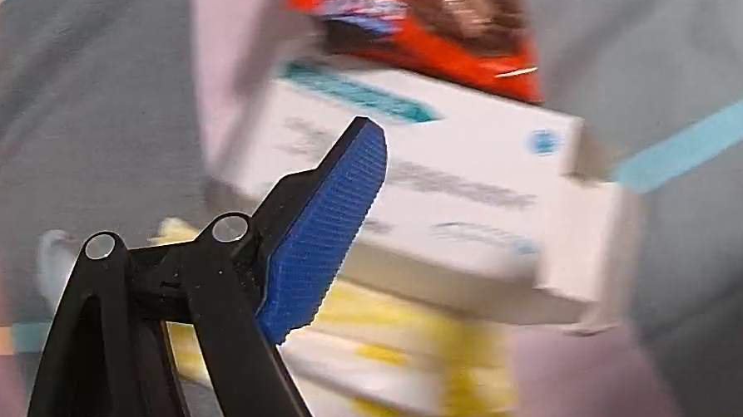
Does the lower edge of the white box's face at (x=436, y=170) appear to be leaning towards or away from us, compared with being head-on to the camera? towards
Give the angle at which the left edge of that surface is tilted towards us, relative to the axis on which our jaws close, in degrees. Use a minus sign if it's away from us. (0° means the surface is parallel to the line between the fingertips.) 11
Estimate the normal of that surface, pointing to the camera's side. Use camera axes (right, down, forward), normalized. x=-0.16, y=-0.11, z=-0.98
